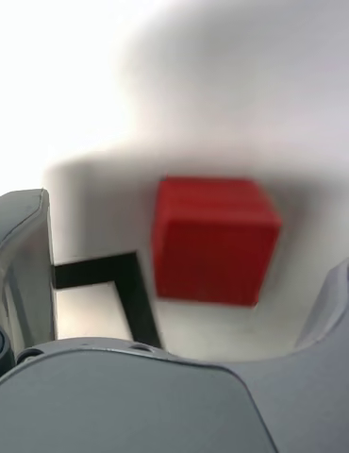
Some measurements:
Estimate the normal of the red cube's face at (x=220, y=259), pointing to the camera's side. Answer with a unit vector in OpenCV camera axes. (0.08, 0.50, -0.86)
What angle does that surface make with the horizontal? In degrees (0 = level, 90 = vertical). 1°
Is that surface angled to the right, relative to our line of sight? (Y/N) Y
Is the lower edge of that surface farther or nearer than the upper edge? farther
